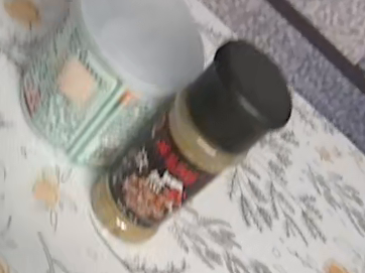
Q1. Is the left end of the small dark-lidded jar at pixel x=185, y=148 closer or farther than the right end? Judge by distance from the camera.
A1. Farther.

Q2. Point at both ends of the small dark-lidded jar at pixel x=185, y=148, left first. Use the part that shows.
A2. x=102, y=228 and x=273, y=63

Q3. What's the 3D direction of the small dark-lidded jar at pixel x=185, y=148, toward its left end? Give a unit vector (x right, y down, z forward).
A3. (-0.60, 0.55, 0.57)

